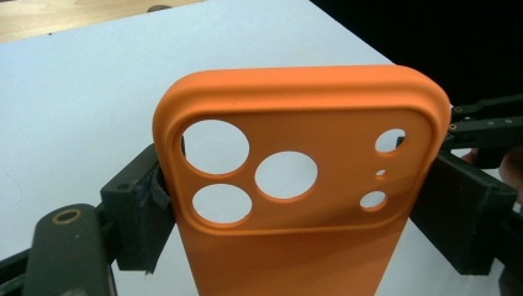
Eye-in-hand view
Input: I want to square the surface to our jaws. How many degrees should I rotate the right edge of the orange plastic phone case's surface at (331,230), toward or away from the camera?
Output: turn it 2° toward the camera
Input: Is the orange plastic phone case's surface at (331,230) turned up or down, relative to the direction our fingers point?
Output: down
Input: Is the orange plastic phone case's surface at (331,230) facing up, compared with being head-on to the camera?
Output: no
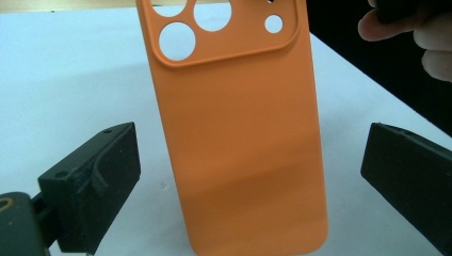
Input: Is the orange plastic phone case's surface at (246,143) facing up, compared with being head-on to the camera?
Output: no
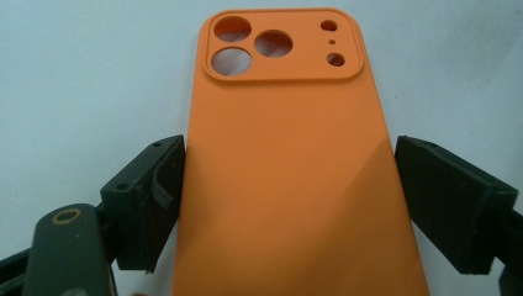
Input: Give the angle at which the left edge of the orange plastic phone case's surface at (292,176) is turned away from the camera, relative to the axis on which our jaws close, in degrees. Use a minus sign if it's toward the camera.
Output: 0
